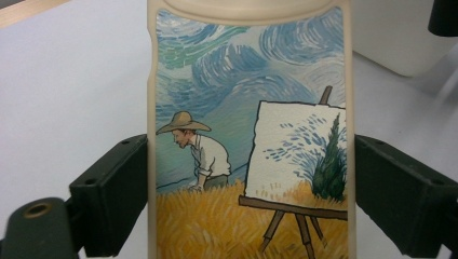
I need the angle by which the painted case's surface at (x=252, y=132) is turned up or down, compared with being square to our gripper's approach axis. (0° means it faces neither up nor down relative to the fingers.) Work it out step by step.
Normal (right, down, forward): x=-0.01, y=-0.03, z=-1.00
Fingers: x=0.00, y=-0.30, z=0.95
Result: 19° up
